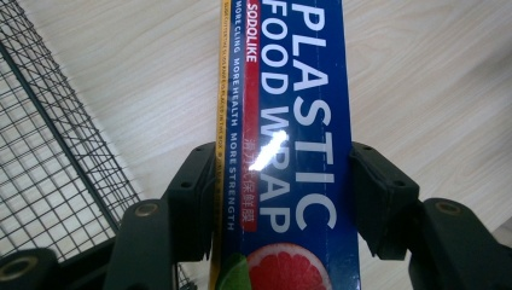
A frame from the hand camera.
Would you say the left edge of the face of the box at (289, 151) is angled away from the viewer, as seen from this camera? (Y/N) N
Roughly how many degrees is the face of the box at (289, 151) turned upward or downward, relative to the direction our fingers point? upward by 33 degrees
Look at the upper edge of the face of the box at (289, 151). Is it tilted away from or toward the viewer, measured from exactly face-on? away from the viewer
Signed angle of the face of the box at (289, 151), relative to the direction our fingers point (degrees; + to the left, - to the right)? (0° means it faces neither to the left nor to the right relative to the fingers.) -12
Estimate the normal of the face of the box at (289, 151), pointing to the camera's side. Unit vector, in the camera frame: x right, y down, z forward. x=0.18, y=-0.26, z=-0.95
